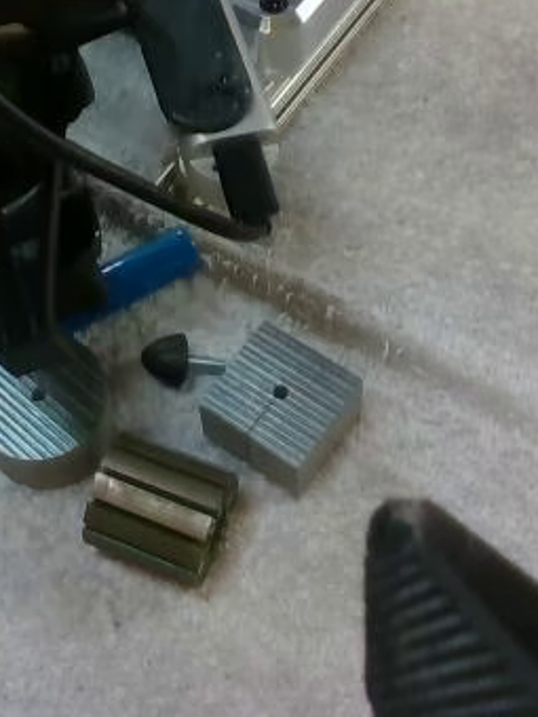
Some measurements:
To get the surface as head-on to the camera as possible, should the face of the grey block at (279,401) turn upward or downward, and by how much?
Turn it down by 26 degrees
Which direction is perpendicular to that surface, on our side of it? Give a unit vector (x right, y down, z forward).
x=0.03, y=-0.46, z=-0.89
